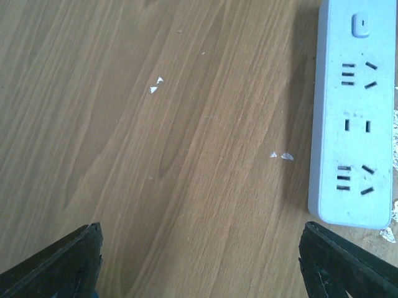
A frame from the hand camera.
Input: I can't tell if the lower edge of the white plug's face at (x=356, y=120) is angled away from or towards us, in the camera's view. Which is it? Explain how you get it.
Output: Normal (right, down, forward): (-0.15, -0.14, -0.98)
Result: towards
